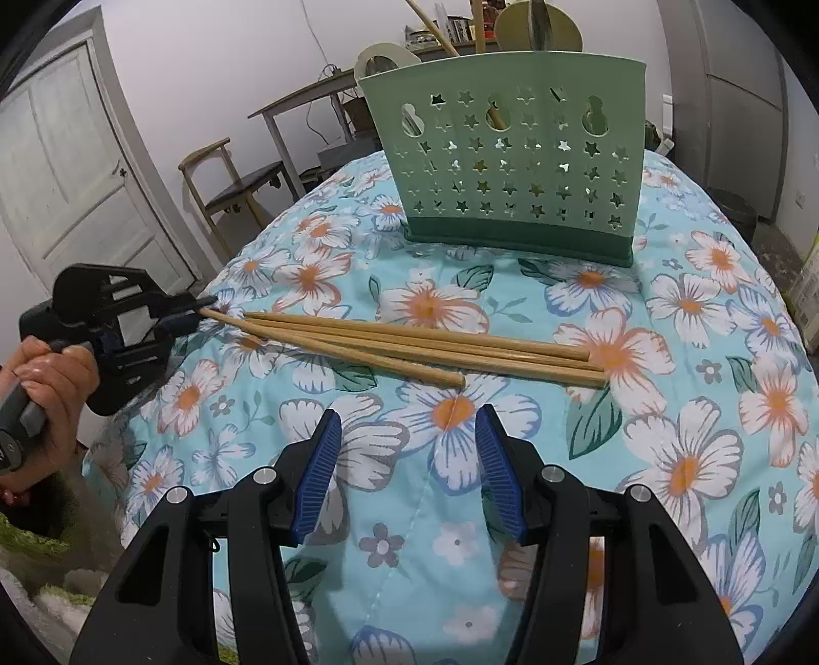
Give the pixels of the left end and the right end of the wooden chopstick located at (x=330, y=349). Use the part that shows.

(x=198, y=312) and (x=465, y=383)

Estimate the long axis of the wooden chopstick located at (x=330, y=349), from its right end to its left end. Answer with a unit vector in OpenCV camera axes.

[-0.89, -0.17, 0.41]

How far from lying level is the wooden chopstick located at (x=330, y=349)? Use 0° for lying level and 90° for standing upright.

1 degree.

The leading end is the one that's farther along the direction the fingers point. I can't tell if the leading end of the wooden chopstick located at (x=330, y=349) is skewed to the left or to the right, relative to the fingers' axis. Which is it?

To the left.

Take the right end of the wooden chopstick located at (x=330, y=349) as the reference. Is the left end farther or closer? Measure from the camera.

Farther.

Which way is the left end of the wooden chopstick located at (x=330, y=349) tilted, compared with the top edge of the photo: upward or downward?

Upward.

